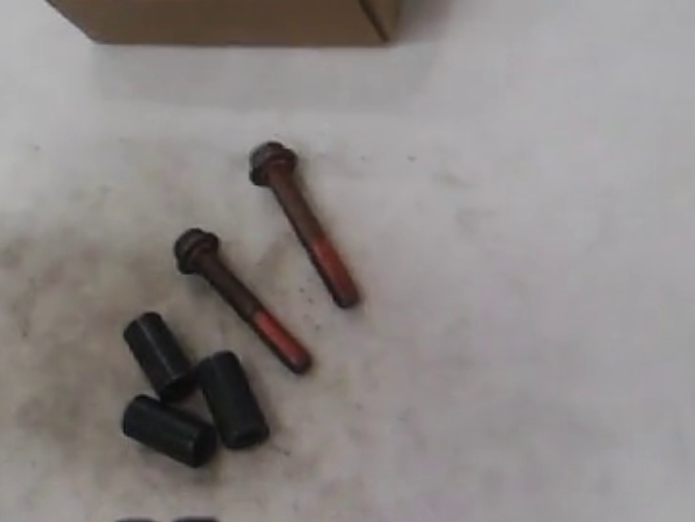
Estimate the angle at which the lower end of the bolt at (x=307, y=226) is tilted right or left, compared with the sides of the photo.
Right by 29 degrees.

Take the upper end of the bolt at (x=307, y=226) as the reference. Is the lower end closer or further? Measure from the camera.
Closer.

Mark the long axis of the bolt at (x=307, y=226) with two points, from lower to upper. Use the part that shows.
(x=353, y=307) and (x=262, y=145)

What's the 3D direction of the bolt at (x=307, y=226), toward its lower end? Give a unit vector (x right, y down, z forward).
x=0.45, y=0.79, z=-0.41

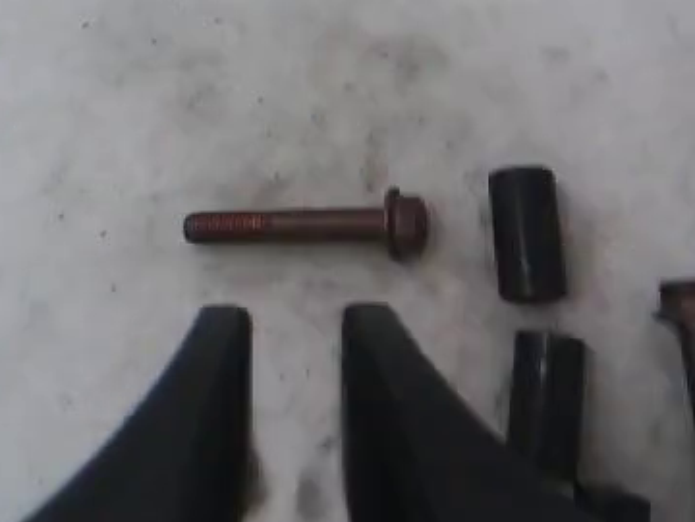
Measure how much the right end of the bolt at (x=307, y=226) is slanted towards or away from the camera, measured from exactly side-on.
Towards by 17 degrees.

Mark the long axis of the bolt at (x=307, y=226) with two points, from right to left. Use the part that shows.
(x=429, y=221) and (x=184, y=231)

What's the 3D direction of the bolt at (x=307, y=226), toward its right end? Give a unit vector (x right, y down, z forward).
x=0.97, y=-0.03, z=-0.25

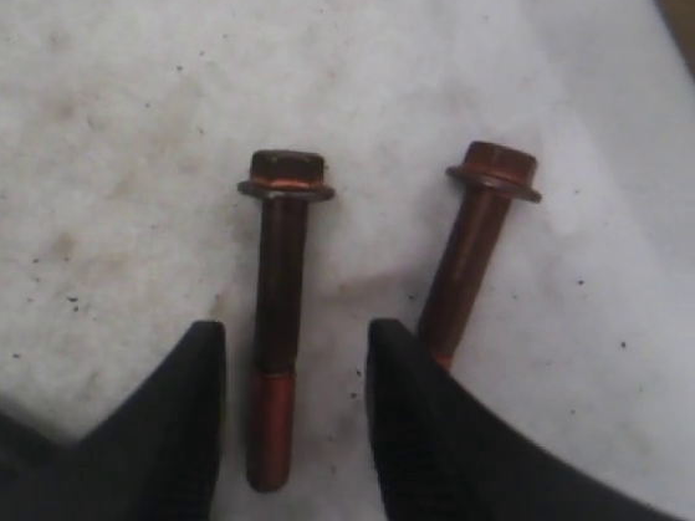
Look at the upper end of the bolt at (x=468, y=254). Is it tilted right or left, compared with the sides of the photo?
Right.

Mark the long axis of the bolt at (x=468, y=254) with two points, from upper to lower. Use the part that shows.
(x=507, y=147) and (x=429, y=360)

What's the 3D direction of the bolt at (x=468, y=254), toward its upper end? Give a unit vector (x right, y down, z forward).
x=0.32, y=-0.93, z=-0.20

